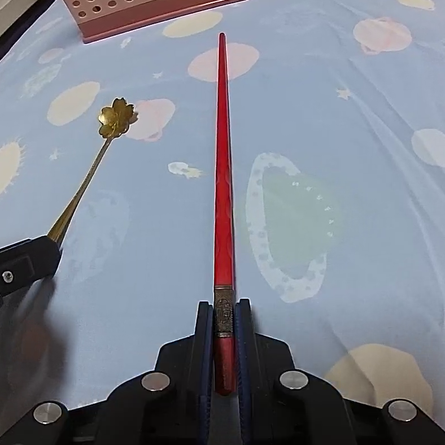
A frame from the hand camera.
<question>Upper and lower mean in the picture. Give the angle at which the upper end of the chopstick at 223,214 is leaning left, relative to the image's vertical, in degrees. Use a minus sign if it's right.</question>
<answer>1</answer>
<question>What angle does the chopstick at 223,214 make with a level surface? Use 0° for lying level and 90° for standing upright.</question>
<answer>2 degrees</answer>
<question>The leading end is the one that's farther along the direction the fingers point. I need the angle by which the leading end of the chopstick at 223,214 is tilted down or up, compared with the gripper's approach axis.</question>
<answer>42 degrees up</answer>
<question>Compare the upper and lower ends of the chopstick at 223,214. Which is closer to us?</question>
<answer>lower</answer>
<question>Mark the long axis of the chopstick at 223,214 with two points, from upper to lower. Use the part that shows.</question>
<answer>222,33 and 225,396</answer>
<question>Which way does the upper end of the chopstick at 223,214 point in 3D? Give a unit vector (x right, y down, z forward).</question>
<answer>x=-0.01, y=-0.83, z=0.56</answer>
